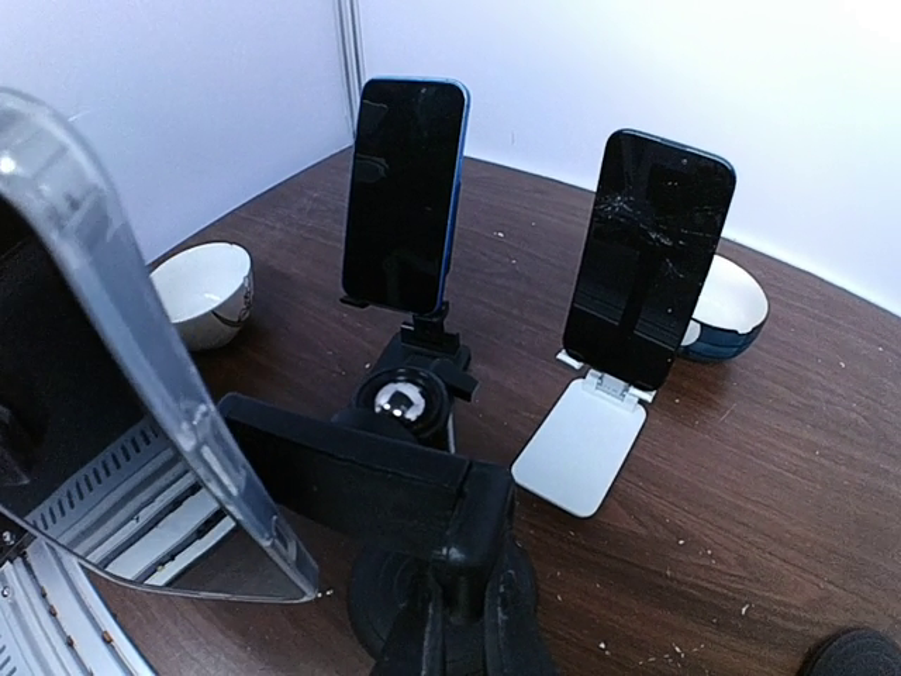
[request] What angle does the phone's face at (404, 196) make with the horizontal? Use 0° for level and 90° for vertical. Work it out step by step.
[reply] Normal (right, down, forward): [-0.33, 0.31, -0.89]
Up: [-0.02, -0.71, -0.70]
Result: 66 deg
